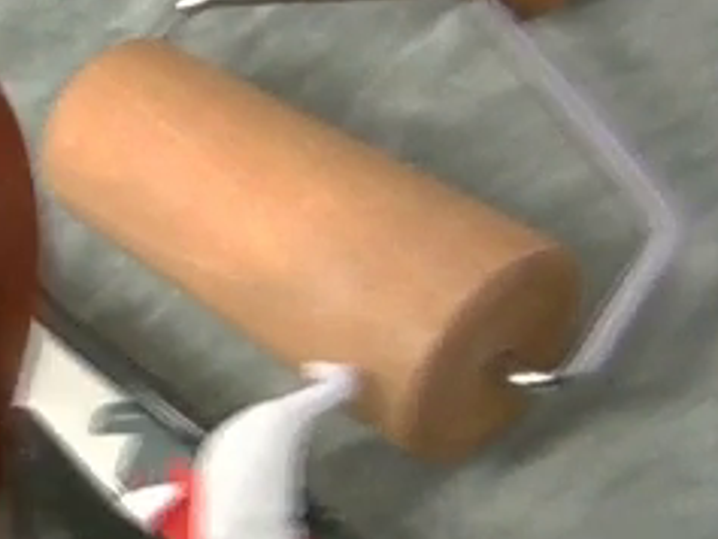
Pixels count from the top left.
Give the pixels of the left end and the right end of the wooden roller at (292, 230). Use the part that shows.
(63, 92) and (541, 381)
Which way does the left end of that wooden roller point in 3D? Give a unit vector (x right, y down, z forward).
(-0.72, -0.46, 0.51)
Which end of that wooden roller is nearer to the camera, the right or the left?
The right end
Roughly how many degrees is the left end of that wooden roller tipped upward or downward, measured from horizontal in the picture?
Upward by 31°
